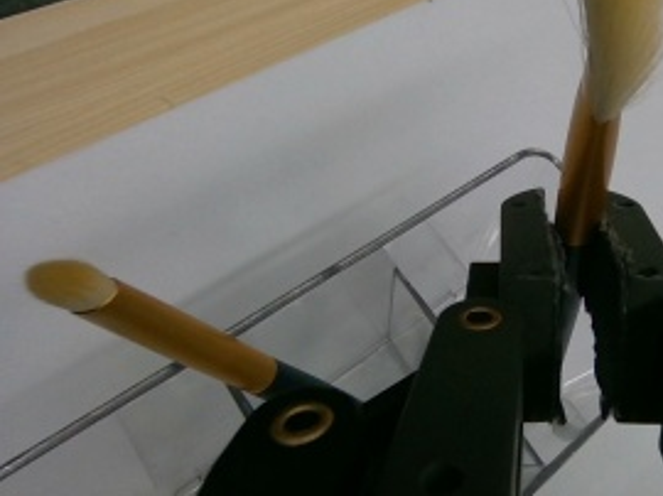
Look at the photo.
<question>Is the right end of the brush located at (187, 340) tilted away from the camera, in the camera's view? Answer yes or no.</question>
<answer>yes</answer>
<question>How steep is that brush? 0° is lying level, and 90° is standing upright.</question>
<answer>57°</answer>
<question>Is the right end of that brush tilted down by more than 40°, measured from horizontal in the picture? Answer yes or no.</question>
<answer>no</answer>
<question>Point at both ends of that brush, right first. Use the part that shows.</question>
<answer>(316, 400) and (31, 268)</answer>
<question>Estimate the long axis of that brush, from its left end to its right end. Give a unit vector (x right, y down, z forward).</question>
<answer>(0.56, 0.51, 0.65)</answer>
